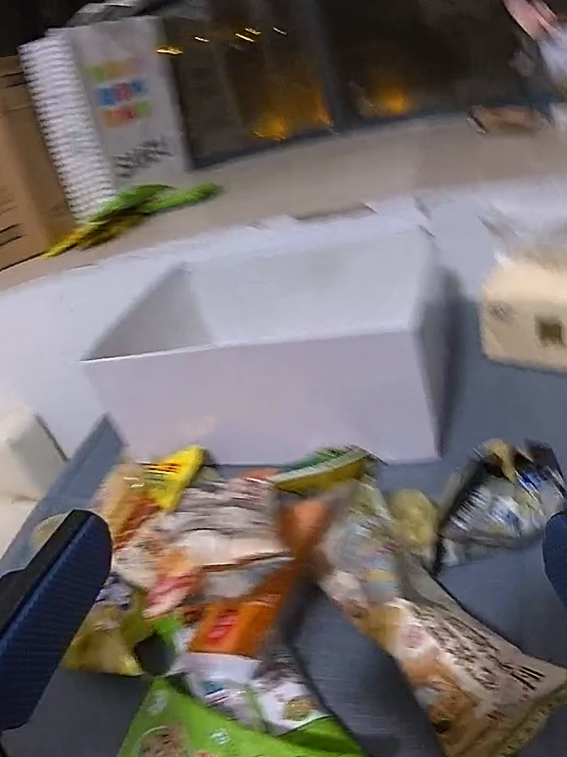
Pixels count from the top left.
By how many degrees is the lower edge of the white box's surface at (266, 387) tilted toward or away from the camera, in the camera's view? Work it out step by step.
Normal (right, down, forward): (-0.27, 0.61, -0.75)
Result: 41° away from the camera
